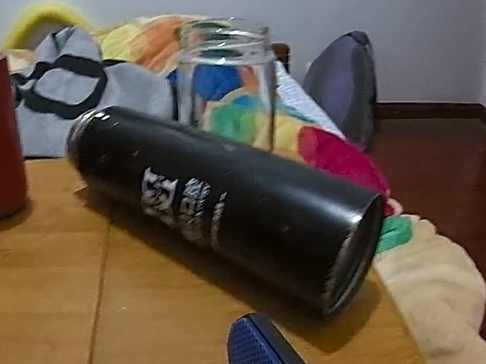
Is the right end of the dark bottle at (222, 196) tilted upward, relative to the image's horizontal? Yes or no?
no
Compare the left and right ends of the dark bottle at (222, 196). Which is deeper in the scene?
the left end
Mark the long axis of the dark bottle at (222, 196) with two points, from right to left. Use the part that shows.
(370, 265) and (70, 130)
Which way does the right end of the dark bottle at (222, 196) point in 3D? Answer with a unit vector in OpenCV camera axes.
(0.81, 0.32, -0.50)
